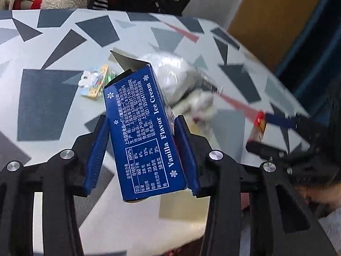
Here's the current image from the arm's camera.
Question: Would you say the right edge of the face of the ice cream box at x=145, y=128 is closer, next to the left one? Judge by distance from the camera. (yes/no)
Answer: Yes.

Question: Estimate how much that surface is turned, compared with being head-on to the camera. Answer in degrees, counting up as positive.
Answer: 20

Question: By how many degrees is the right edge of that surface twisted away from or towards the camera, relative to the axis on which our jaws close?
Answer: Towards by 28°.

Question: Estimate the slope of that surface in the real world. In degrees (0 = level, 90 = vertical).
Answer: 42°.

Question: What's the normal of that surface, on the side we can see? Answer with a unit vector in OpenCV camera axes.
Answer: [-0.33, -0.30, -0.90]

